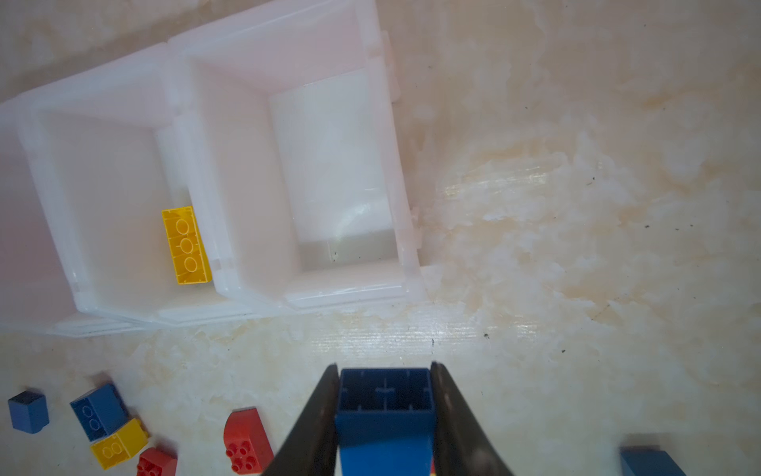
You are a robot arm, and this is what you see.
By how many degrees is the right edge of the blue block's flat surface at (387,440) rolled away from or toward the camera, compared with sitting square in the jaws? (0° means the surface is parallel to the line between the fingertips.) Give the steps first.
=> Normal (right, down, forward): (-0.01, 0.40, -0.91)
Line between the fingertips: (1.00, 0.00, 0.00)
Result: 1 degree toward the camera
